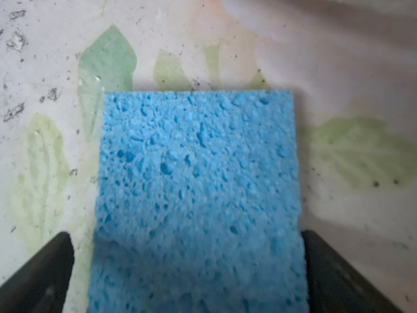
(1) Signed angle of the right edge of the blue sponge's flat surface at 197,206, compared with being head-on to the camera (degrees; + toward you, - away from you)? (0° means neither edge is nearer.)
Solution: 4
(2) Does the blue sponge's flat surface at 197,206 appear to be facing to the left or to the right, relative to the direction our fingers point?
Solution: Left.
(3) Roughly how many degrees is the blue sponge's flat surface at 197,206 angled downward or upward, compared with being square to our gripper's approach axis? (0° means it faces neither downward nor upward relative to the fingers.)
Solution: 41° up.
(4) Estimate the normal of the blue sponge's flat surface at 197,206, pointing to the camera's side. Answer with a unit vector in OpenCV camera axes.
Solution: x=-0.03, y=-0.04, z=-1.00
